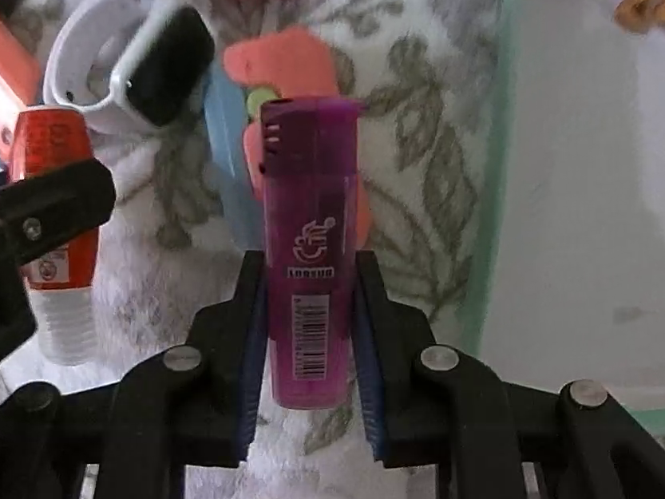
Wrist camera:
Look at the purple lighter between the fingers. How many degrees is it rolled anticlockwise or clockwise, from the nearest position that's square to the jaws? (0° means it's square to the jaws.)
0 deg

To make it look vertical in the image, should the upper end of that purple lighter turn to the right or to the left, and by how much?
turn it to the left by 1 deg

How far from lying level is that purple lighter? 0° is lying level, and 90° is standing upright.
27 deg

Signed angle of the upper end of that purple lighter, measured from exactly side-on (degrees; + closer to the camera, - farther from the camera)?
33

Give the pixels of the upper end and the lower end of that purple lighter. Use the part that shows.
x=311, y=97 and x=307, y=408

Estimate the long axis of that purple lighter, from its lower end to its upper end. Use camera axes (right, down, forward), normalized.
x=0.03, y=-0.88, z=-0.48

